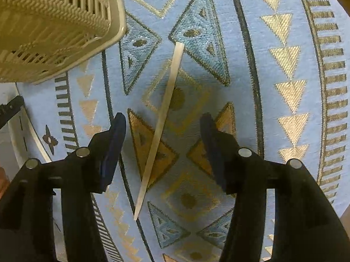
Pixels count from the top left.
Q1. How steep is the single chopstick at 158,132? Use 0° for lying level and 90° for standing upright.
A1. 0°

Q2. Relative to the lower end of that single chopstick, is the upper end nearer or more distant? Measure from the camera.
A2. nearer

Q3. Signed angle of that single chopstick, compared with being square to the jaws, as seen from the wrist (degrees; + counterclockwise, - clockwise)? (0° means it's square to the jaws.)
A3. -14

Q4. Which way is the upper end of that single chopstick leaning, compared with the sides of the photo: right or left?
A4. right

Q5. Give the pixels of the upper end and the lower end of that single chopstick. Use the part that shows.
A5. 181,42 and 134,220

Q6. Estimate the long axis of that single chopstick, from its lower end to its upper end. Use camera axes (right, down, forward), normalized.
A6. x=0.25, y=-0.90, z=-0.35

